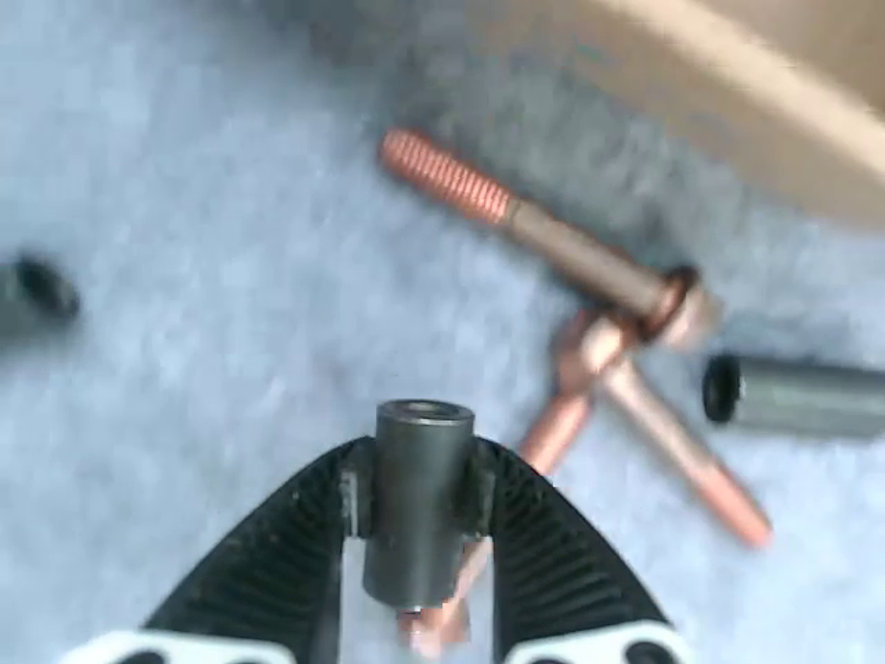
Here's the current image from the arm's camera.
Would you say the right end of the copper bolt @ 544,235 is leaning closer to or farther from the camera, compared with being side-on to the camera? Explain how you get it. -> Ends: right 710,332; left 383,140
Axis, left to right (right, down, forward): x=0.87, y=0.49, z=0.07
Result: farther
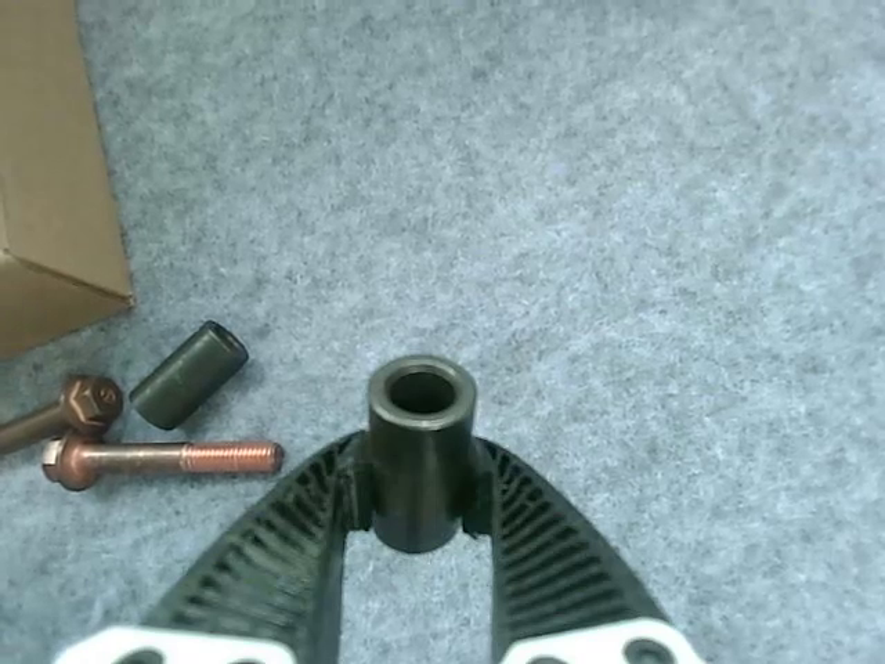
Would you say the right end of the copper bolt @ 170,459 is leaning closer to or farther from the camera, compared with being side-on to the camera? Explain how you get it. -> Ends: right 282,456; left 43,461
Axis, left to right (right, down, forward): x=0.99, y=-0.04, z=-0.12
Result: closer
